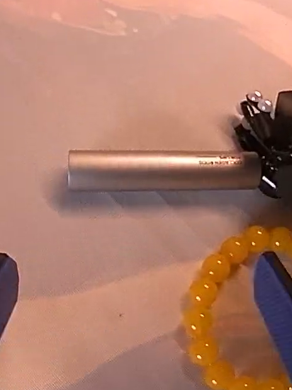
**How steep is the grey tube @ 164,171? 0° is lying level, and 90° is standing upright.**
0°.

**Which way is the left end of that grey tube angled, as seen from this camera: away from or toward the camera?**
Toward.

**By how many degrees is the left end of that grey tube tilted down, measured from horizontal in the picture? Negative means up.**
0

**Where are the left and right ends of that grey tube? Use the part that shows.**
68,170 and 261,172

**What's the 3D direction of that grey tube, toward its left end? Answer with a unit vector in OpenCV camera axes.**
(-0.99, 0.00, -0.16)

